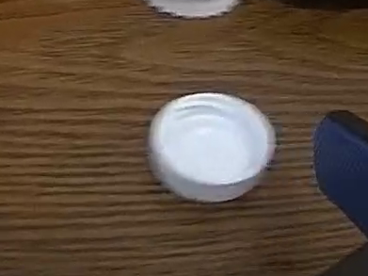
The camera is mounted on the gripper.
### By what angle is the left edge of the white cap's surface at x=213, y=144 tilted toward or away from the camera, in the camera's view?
toward by 11°

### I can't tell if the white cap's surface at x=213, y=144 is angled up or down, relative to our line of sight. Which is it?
up

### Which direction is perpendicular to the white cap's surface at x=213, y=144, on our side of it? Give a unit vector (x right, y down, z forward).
[0.12, -0.58, -0.80]

